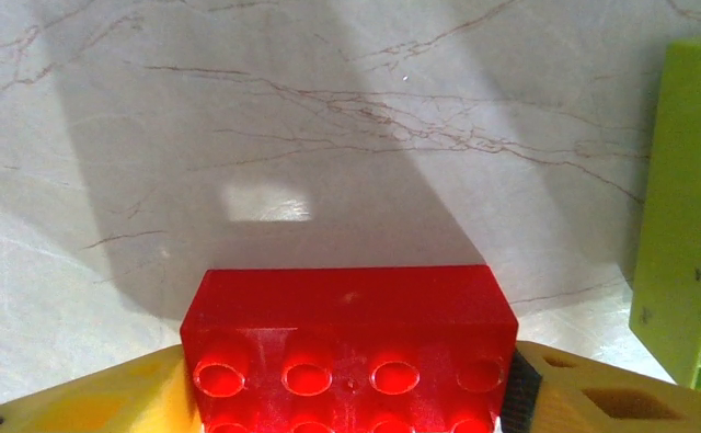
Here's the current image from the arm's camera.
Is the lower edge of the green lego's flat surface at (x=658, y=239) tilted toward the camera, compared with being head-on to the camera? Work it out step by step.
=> Normal (right, down, forward): x=-0.98, y=0.16, z=0.07
Result: no
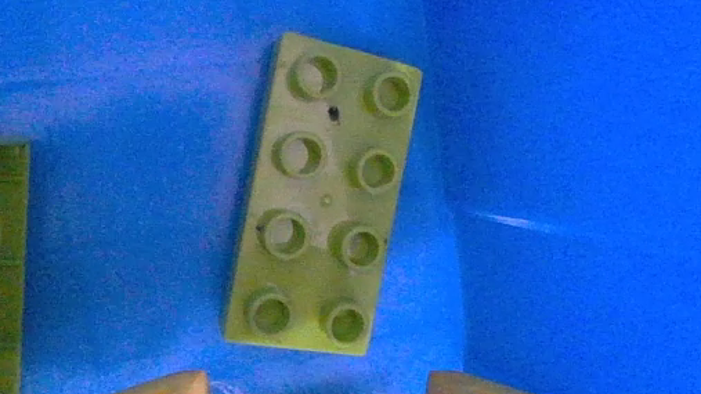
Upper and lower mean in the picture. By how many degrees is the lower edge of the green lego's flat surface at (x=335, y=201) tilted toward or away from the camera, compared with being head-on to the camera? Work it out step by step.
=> Normal (right, down, forward): x=0.35, y=0.08, z=-0.93
Result: 5° away
